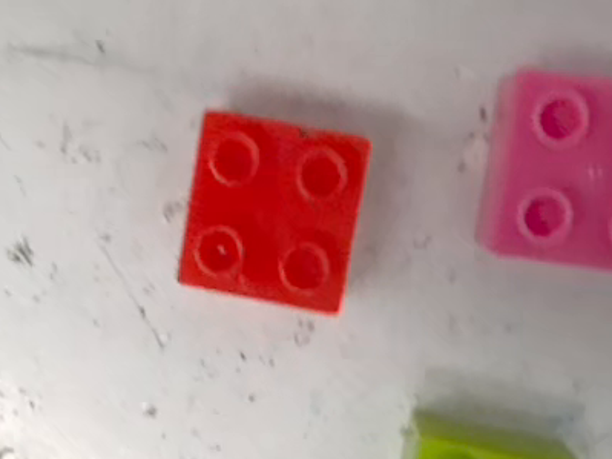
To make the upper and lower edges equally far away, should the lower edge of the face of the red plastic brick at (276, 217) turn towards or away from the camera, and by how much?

turn it towards the camera by 7 degrees

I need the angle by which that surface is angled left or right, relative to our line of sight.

0 degrees

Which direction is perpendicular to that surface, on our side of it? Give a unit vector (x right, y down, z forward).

x=0.03, y=0.13, z=-0.99

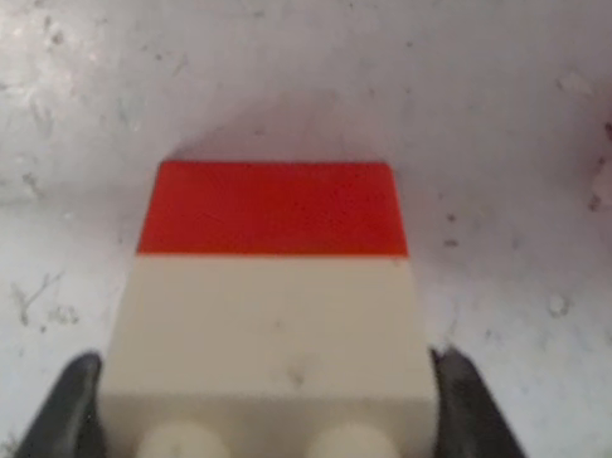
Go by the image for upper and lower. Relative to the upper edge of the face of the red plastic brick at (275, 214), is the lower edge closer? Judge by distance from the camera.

yes

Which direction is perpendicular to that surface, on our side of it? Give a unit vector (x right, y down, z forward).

x=-0.01, y=-0.66, z=-0.75

